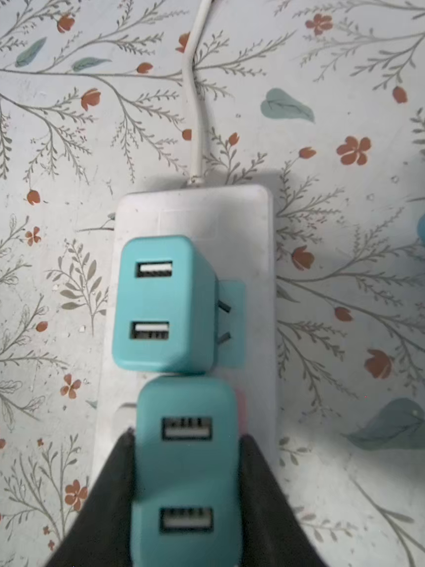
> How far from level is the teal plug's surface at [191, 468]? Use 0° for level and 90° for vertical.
13 degrees
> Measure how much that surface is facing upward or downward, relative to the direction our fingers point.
45 degrees upward
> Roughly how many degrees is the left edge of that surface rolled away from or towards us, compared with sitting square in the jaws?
3 degrees away from us
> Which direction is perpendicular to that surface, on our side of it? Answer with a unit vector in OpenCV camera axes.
[0.03, -0.25, -0.97]
